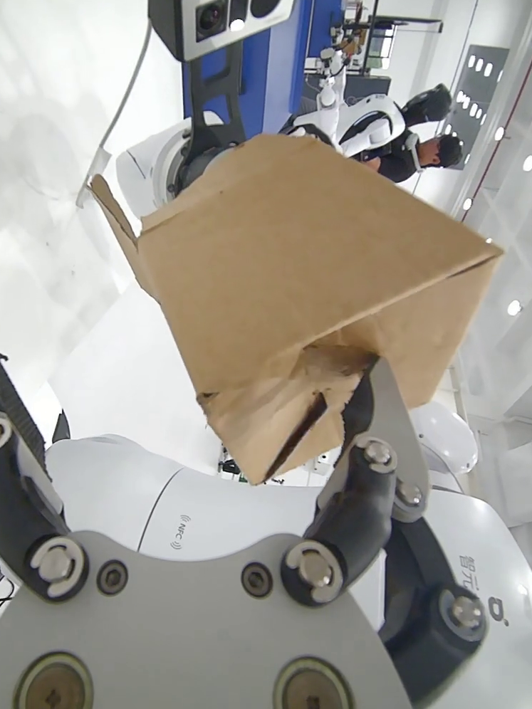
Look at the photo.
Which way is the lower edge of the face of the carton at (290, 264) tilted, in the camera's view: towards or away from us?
towards
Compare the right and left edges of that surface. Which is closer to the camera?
right
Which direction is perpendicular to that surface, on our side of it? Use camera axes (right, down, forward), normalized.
x=-0.19, y=-0.49, z=-0.85
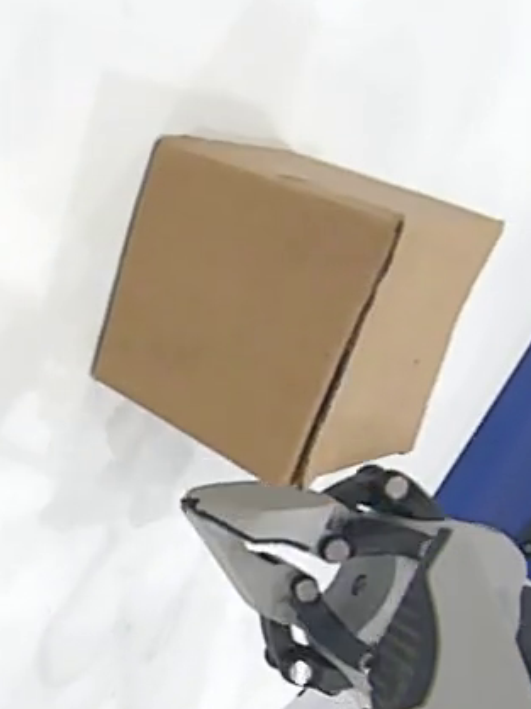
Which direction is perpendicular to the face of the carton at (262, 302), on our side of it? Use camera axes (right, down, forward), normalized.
x=-0.45, y=0.13, z=-0.88
